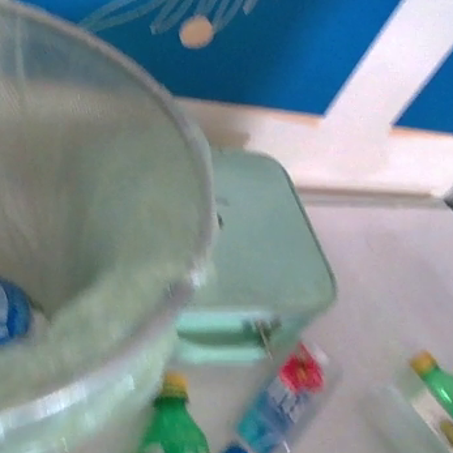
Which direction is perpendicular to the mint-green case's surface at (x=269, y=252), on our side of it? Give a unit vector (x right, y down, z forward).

(0.36, -0.61, -0.71)

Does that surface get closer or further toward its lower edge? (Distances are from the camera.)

closer

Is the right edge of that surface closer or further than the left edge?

further

